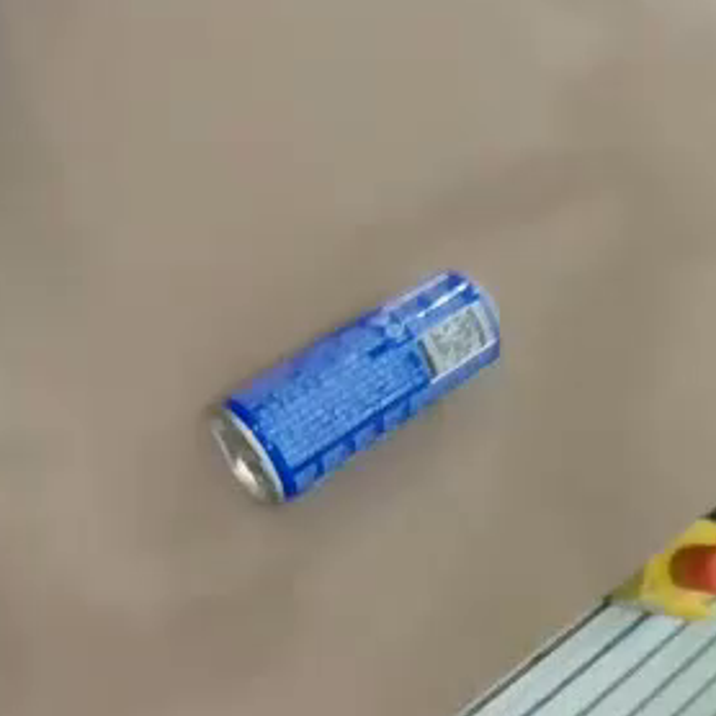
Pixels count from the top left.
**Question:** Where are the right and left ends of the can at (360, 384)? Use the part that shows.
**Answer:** (492, 301) and (231, 471)

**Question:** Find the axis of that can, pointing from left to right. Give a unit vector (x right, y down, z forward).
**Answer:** [0.78, -0.49, 0.40]

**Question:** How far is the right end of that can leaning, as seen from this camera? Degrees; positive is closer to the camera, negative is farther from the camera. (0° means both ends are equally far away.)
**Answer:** -23

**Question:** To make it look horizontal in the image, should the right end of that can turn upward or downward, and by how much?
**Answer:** Turn it down by 33°.

